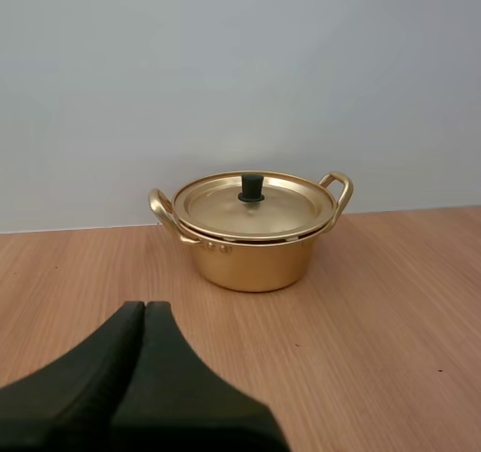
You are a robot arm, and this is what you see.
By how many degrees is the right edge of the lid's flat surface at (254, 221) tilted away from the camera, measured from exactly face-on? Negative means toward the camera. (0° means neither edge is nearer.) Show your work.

Normal (right, down, forward): x=0.02, y=-0.88, z=-0.47
Result: 4

